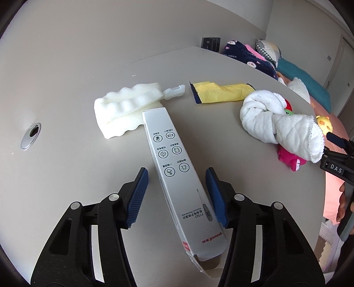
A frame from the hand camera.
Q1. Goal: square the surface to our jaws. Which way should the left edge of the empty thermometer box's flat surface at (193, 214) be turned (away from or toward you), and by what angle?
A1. turn it 2 degrees away from me

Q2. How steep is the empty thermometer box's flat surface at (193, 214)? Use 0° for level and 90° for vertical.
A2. 1 degree

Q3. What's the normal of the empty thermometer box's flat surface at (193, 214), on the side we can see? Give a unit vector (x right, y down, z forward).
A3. (0.05, -0.61, -0.79)

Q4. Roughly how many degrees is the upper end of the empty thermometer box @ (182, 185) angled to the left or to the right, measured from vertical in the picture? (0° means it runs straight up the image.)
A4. 22 degrees left

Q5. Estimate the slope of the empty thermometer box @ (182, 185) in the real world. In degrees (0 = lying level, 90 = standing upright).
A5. 1 degree

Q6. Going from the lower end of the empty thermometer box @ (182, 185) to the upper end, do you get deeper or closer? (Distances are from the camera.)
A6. deeper

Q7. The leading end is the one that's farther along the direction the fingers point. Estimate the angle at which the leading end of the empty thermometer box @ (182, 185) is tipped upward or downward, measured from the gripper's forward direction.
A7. 39 degrees up

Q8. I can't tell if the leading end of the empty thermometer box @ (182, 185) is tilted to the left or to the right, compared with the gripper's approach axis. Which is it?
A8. left

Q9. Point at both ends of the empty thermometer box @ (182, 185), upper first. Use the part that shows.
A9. (153, 107) and (213, 259)

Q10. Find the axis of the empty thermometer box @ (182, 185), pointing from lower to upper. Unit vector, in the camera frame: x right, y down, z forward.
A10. (-0.33, -0.78, 0.53)

